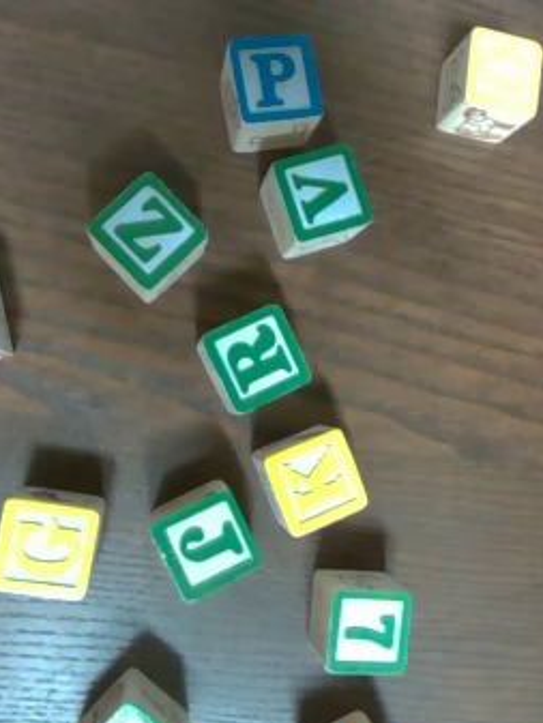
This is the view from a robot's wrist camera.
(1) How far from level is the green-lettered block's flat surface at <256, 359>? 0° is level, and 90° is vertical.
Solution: 1 degree
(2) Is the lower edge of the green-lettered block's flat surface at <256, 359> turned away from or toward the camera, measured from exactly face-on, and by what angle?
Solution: toward by 3 degrees
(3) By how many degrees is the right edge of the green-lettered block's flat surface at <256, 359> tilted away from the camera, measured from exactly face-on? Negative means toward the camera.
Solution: 7
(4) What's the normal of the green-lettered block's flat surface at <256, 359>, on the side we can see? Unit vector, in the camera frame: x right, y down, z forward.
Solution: (0.15, -0.05, -0.99)
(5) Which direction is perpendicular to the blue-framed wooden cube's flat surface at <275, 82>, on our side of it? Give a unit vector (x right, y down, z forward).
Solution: (0.16, -0.04, -0.99)
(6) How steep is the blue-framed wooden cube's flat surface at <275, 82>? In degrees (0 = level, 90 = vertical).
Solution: 1 degree
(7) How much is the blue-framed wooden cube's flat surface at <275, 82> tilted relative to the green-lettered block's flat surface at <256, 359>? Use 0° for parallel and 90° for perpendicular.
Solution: 1 degree
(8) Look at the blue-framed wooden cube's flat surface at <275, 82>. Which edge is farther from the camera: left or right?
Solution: right
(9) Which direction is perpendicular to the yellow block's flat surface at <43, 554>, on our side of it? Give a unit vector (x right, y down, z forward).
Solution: (0.18, -0.04, -0.98)
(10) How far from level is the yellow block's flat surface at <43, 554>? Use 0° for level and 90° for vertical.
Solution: 1 degree
